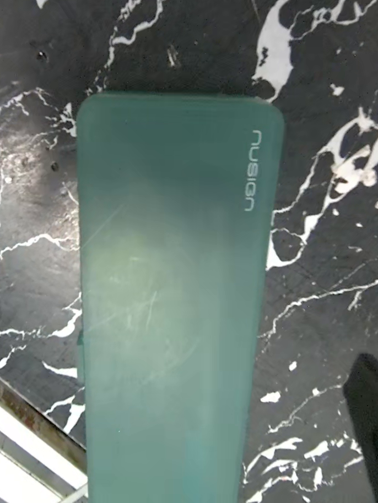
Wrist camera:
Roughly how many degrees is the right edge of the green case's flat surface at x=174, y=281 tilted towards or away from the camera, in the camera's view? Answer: 9° away
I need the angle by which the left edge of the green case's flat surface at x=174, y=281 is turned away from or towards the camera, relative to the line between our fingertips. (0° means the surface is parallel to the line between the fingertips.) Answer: 7° towards
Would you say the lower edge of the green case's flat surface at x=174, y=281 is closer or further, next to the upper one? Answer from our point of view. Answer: further
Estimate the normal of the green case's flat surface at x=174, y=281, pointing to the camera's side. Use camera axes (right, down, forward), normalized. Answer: x=0.17, y=0.44, z=-0.88
